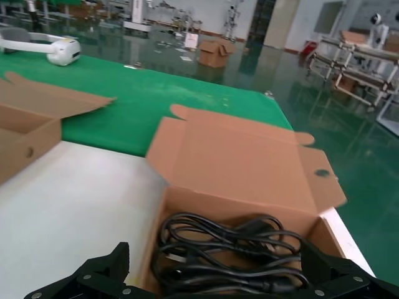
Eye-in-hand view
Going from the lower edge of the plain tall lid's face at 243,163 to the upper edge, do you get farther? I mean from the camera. yes
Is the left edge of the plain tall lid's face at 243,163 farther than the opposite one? no
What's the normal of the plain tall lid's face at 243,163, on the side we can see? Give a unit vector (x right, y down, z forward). (0.17, -0.76, -0.63)
